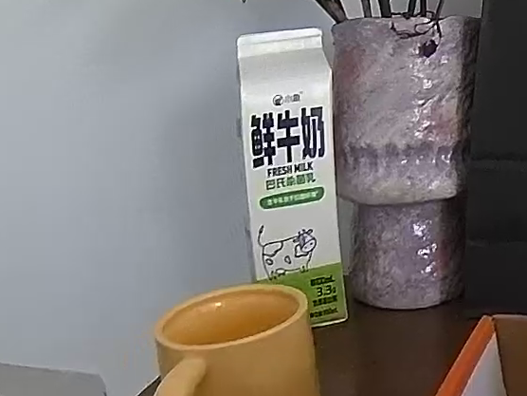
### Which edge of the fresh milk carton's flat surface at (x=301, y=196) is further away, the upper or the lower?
The lower edge

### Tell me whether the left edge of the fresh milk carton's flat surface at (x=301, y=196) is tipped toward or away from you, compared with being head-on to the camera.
Toward me

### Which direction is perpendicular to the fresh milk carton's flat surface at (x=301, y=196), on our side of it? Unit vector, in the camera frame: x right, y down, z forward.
(0.12, 0.15, -0.98)

